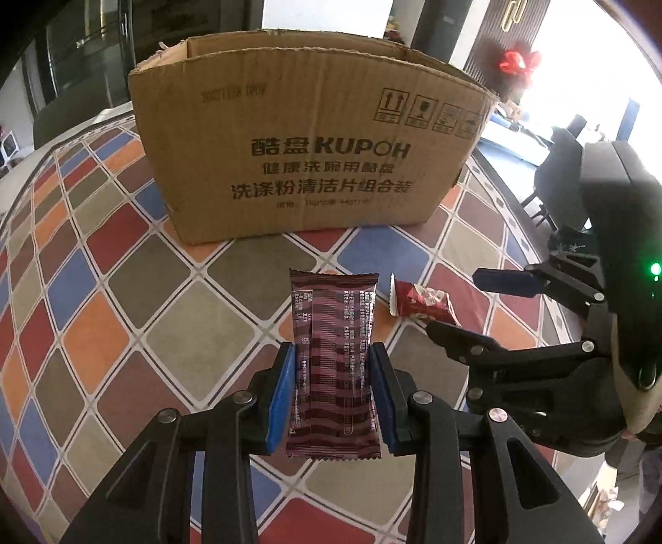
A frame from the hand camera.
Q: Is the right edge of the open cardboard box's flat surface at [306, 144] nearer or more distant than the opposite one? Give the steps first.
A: Normal (right, down, forward): (0.21, 0.86, -0.47)
Result: more distant
